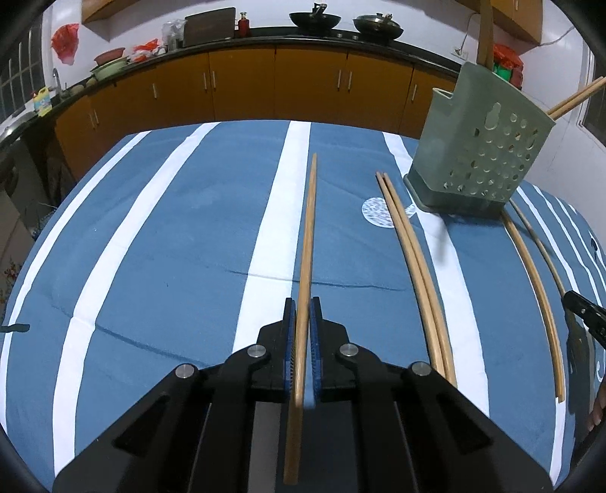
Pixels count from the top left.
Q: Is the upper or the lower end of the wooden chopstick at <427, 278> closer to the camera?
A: The lower end
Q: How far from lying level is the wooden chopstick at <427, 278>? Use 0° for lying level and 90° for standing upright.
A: 1 degree
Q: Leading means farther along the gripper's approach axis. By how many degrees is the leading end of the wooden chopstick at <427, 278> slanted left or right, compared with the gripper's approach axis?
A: Left by 1 degree
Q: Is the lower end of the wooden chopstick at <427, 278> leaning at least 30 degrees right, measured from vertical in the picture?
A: No
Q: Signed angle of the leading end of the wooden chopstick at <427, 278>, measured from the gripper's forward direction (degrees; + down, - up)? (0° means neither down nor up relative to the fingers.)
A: -36
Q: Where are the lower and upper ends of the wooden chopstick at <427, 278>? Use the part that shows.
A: <453, 388> and <383, 173>
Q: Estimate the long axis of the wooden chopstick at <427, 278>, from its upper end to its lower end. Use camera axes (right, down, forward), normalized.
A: [0.02, 0.78, -0.63]
